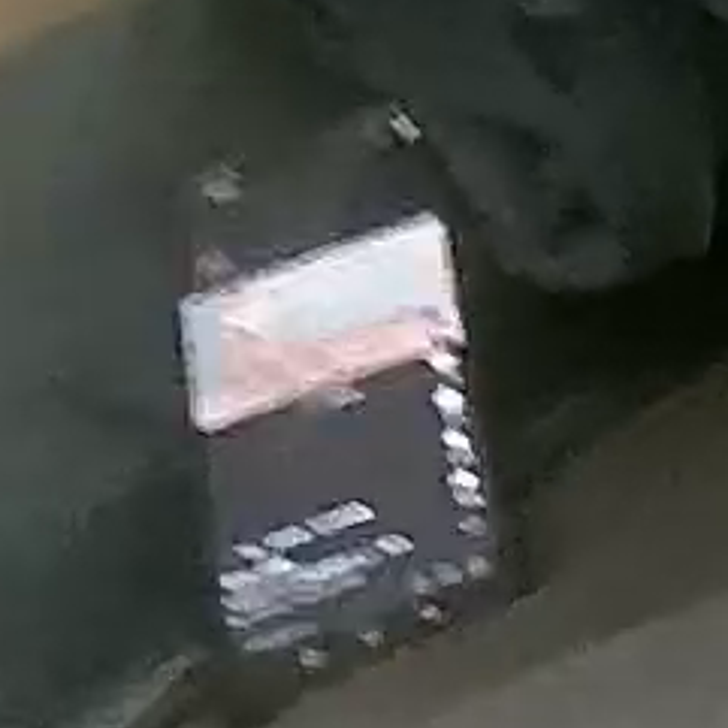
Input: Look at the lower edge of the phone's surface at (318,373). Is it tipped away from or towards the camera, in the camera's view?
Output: towards the camera
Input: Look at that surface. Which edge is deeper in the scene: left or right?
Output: the left edge
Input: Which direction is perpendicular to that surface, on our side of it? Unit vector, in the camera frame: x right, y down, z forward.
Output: (-0.29, -0.58, -0.76)
